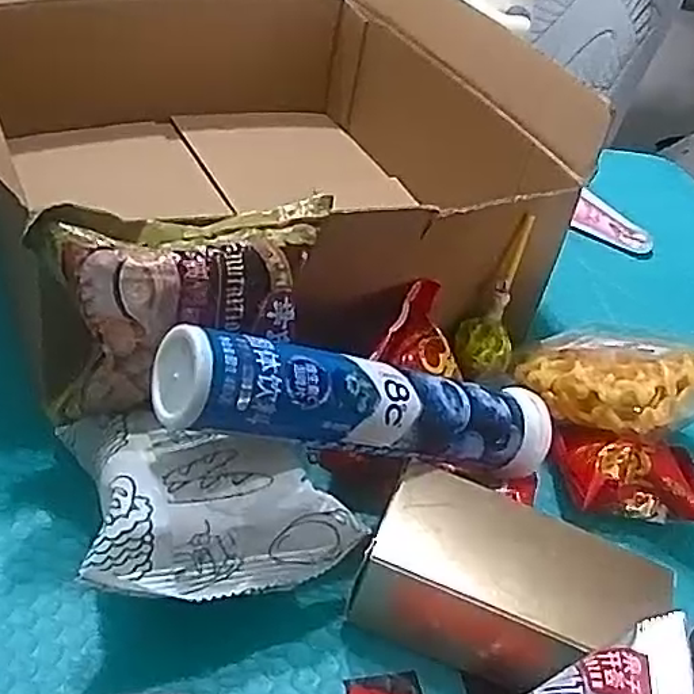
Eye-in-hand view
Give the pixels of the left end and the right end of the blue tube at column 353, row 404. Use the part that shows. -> column 153, row 372 and column 551, row 441
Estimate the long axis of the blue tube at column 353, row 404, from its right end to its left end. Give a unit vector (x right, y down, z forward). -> [-0.77, -0.16, -0.62]
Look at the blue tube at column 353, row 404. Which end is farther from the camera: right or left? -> right
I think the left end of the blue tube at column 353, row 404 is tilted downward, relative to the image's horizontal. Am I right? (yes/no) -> no
